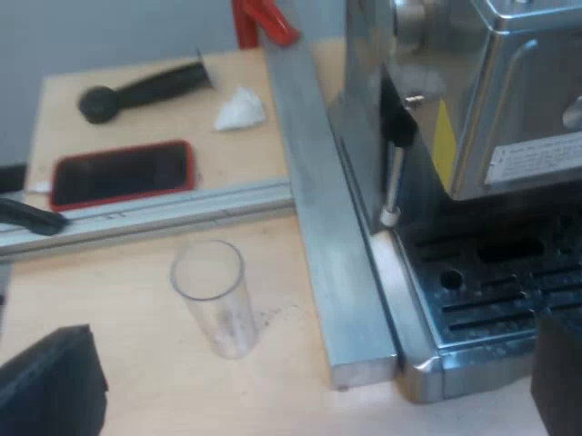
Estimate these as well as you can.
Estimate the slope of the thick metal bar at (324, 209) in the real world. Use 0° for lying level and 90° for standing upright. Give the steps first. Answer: Ends: lower (368, 384); upper (279, 30)
Axis, upper to lower (right, down, forward): (0.16, 0.79, -0.60)
Up: (-0.07, -0.59, -0.81)
Result: 0 degrees
